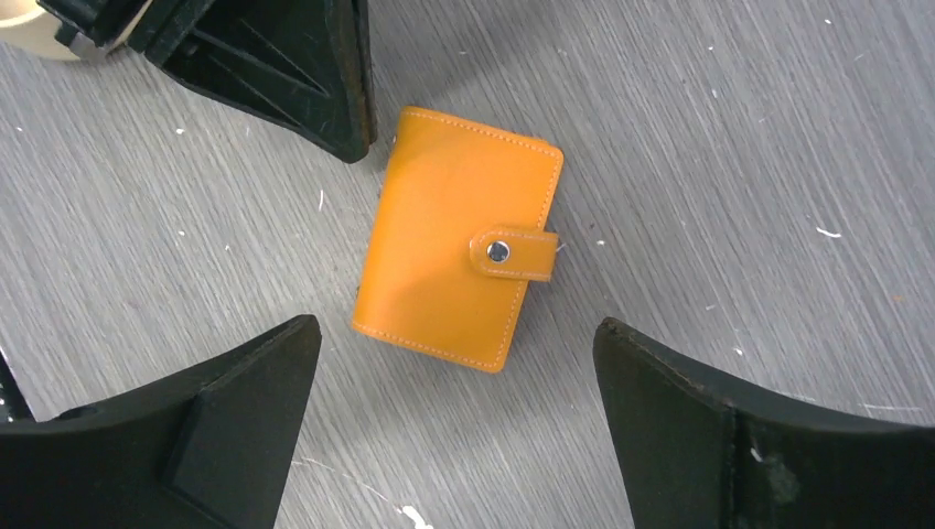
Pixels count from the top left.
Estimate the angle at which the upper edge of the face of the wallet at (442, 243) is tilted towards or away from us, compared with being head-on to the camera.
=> 4° away from us
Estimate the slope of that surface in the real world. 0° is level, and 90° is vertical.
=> 2°
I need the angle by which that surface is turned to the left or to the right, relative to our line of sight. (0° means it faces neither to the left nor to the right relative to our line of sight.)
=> 3° to the left
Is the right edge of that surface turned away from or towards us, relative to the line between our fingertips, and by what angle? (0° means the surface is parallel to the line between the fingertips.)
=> 0°
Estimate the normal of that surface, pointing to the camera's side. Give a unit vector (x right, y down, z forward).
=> (0.01, -0.02, -1.00)
